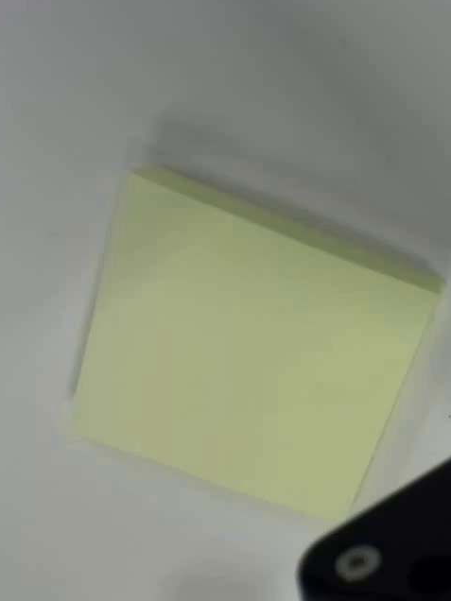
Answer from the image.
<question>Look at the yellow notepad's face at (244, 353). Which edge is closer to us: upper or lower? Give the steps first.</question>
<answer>Normal (right, down, forward): (-0.40, 0.39, -0.83)
Result: the upper edge</answer>
